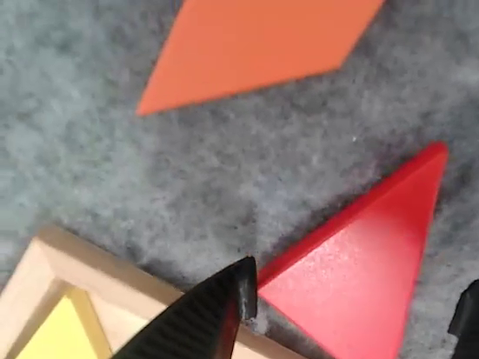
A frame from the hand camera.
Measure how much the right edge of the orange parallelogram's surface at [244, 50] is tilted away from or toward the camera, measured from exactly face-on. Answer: toward by 5°
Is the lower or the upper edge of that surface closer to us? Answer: upper
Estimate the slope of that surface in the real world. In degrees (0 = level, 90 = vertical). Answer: 1°
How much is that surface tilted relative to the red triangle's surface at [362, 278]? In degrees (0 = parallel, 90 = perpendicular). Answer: 4°
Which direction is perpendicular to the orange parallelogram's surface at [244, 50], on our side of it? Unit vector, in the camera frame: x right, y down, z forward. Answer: [-0.09, 0.48, -0.88]
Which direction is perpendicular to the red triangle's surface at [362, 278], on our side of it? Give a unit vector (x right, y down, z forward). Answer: [-0.11, 0.42, -0.90]
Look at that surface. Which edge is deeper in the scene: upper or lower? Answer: lower
